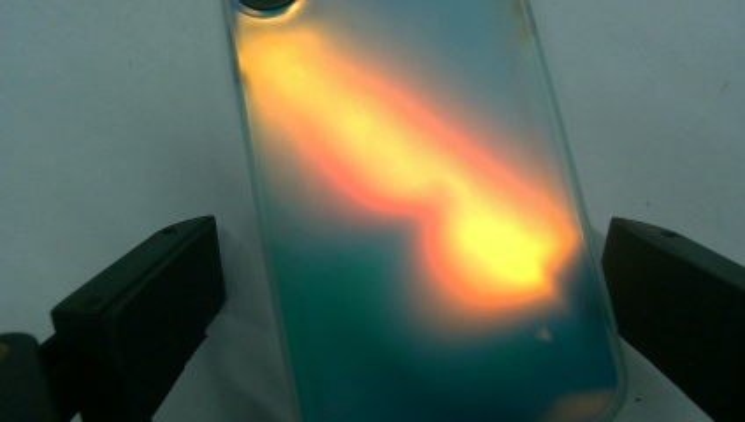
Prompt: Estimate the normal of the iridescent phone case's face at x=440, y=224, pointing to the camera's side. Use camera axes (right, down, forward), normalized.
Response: [-0.01, -0.12, -0.99]

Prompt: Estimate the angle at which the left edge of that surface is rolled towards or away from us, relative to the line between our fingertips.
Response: 1 degree away from us

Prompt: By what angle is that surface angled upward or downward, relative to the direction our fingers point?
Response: 25 degrees upward

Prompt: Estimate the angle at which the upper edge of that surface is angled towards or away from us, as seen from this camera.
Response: 5 degrees away from us

